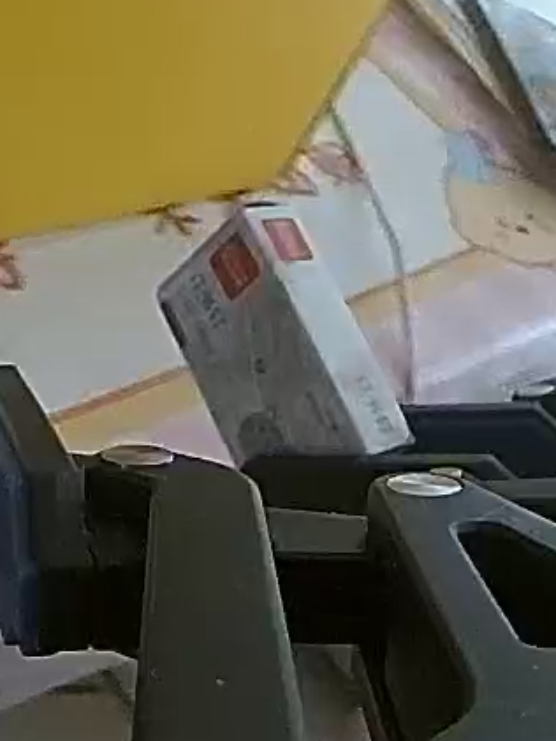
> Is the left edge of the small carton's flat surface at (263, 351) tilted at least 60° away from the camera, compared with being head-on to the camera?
No
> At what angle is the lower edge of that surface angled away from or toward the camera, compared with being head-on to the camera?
Away from the camera by 4°
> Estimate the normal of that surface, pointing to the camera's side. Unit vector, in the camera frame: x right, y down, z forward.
x=-0.59, y=0.06, z=-0.80
